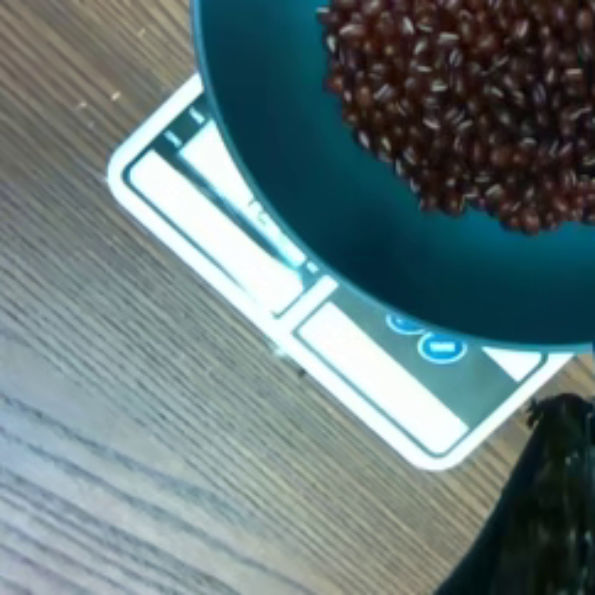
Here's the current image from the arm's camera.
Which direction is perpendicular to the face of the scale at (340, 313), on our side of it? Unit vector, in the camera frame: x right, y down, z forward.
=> [-0.28, 0.29, -0.91]
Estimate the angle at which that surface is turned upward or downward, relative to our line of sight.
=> 19 degrees down
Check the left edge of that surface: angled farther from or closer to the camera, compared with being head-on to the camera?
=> Farther
